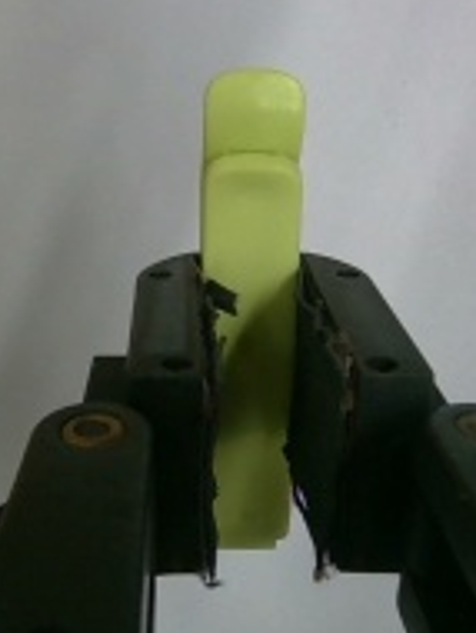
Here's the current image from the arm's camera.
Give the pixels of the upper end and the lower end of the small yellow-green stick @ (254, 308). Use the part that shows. (252, 71) and (256, 549)
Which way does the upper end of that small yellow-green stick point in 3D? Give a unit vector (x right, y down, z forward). x=-0.01, y=-0.94, z=-0.33
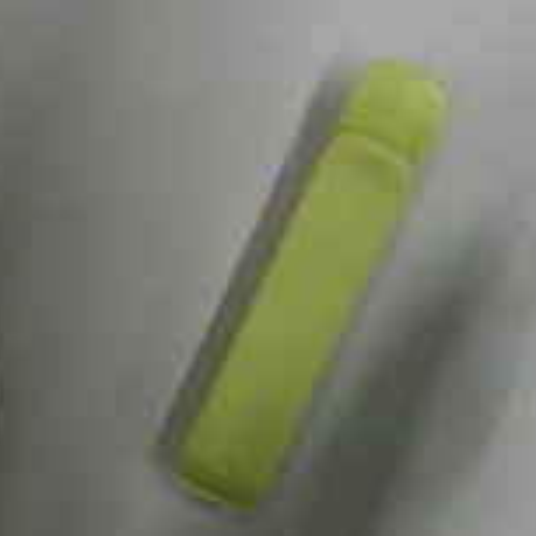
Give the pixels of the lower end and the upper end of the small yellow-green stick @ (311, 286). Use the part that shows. (207, 500) and (415, 71)
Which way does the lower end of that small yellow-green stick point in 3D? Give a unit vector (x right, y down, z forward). x=-0.43, y=0.90, z=0.06
